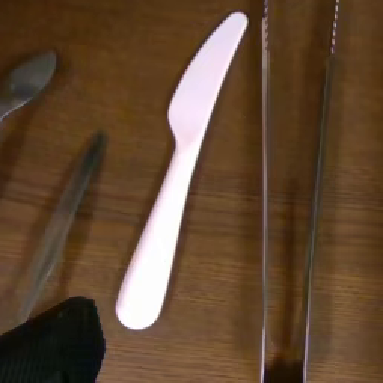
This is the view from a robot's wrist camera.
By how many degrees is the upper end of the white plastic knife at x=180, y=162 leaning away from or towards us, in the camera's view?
away by 7°
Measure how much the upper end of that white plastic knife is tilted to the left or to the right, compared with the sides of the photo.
right by 16°
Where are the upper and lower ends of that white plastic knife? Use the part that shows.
x=226, y=7 and x=132, y=328
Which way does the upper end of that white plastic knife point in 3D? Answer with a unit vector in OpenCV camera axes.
x=0.25, y=-0.96, z=0.07
